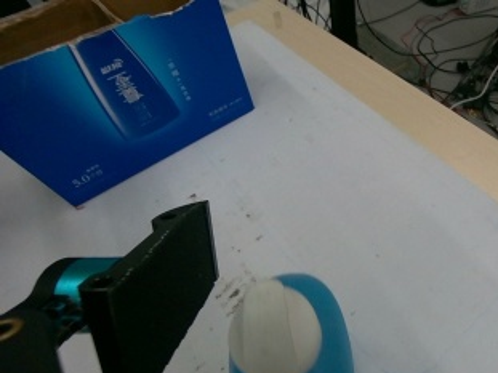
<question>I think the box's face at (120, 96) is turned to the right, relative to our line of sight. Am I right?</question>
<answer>yep</answer>
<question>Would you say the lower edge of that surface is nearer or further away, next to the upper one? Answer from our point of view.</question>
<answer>further away</answer>
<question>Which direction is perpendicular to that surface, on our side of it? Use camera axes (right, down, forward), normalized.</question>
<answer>[0.47, 0.60, -0.65]</answer>
